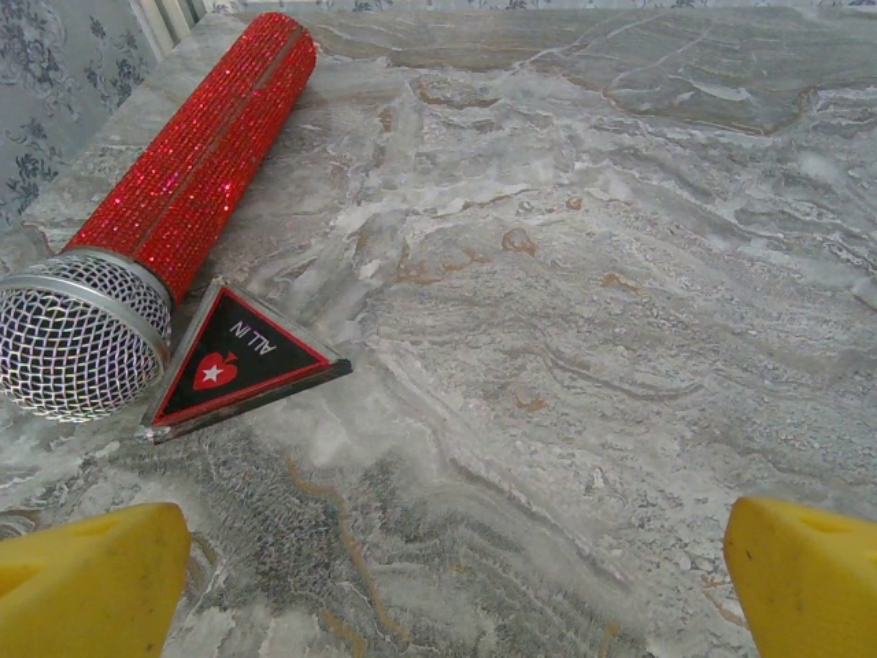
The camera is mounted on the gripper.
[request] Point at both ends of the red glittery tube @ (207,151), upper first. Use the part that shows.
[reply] (295,21) and (122,280)
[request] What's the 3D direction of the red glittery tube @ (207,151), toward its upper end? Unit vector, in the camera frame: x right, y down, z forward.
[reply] (0.12, -0.78, 0.61)
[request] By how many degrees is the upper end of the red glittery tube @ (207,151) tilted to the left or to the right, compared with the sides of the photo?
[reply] right by 34°
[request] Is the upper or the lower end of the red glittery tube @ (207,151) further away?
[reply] upper
